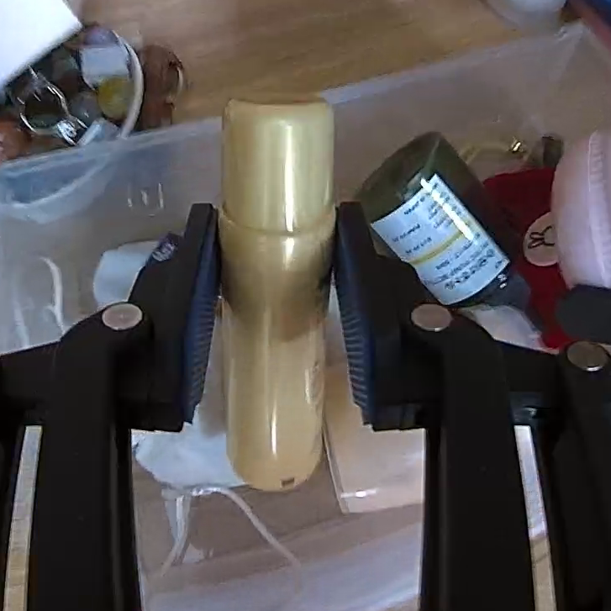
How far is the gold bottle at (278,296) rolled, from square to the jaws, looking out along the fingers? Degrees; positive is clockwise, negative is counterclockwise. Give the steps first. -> Ends: upper (281,98); lower (274,490)
Axis, lower to upper (right, down, forward): (0.03, -0.87, -0.50)
Fingers: (-0.06, -0.63, 0.77)
Result: 0
